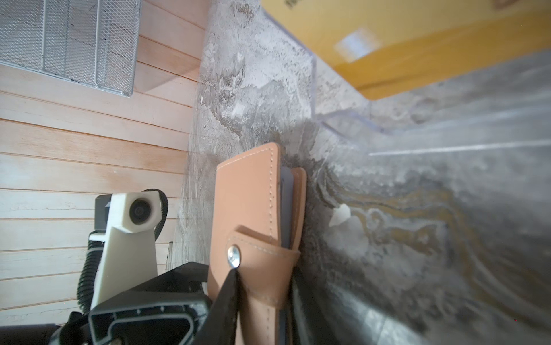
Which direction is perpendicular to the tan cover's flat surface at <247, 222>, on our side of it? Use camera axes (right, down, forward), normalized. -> [-0.68, -0.24, -0.69]
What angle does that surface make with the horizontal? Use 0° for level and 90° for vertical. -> 14 degrees
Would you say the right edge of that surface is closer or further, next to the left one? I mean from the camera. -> closer
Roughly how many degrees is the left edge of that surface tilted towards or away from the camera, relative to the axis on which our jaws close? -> away from the camera by 47 degrees
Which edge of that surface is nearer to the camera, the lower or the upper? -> the lower edge
